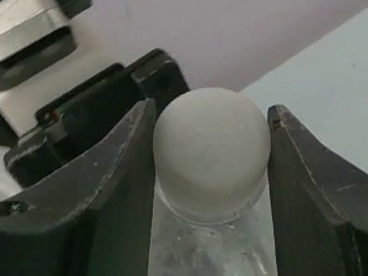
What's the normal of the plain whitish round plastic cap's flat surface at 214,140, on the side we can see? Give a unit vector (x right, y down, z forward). (-0.03, -0.31, -0.95)
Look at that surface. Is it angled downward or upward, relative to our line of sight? Up.
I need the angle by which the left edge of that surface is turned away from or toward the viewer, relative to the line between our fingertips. Toward by 2 deg.
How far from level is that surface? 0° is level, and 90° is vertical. 38 deg.
